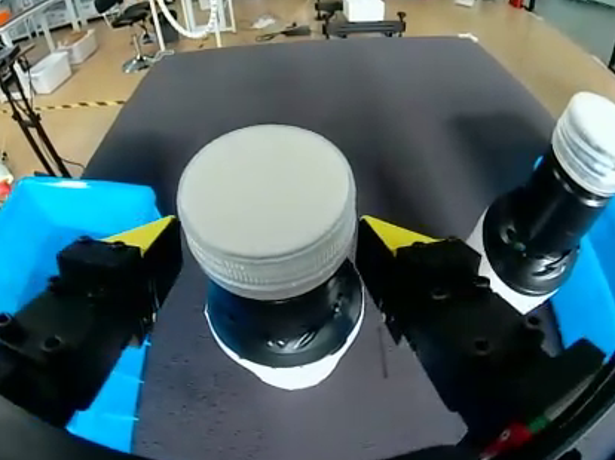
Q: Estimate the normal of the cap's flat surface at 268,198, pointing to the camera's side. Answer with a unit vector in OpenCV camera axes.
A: (0.02, -0.44, -0.90)
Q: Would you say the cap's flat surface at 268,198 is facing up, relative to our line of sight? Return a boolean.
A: true
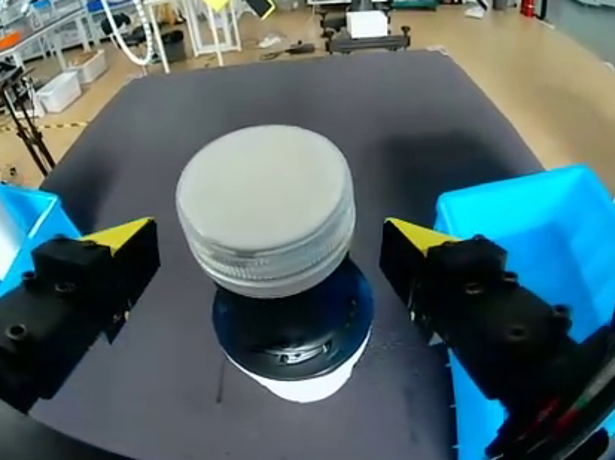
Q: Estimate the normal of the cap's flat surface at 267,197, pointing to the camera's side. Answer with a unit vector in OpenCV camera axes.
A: (-0.06, -0.52, -0.85)
